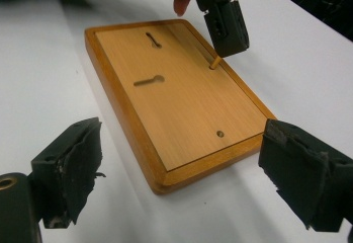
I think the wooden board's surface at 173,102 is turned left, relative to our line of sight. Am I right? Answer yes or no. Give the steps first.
Normal (right, down, forward): [0.24, -0.58, -0.78]
Result: no
